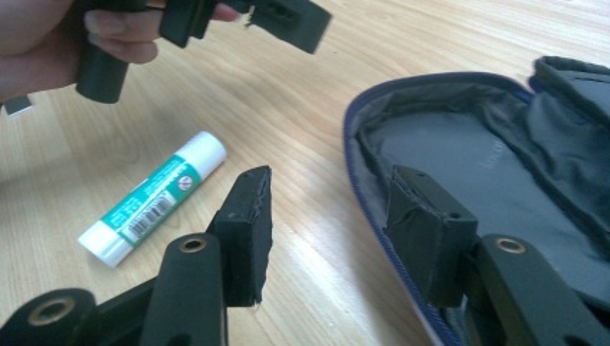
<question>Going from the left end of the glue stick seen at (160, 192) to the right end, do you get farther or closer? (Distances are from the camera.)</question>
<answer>Farther</answer>
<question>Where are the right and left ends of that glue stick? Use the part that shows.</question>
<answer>(216, 139) and (95, 256)</answer>
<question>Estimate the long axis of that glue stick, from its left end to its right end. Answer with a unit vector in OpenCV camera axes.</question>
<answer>(0.52, -0.69, 0.50)</answer>
